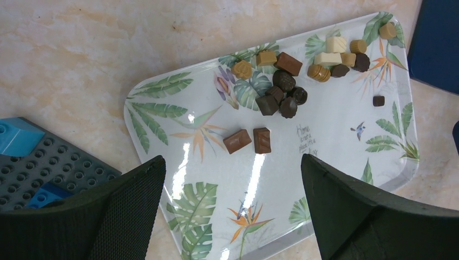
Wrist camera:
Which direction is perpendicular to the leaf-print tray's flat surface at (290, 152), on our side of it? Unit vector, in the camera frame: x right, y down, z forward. [0.26, 0.13, -0.96]
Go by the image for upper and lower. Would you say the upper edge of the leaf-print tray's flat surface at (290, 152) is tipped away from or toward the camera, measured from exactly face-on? toward the camera
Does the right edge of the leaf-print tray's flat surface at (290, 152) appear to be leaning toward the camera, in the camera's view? no
